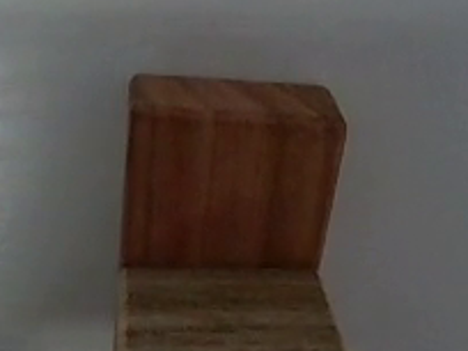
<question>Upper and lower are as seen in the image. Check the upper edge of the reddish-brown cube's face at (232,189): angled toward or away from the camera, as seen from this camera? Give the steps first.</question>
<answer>Normal (right, down, forward): [0.10, 0.39, -0.92]
Result: toward the camera</answer>
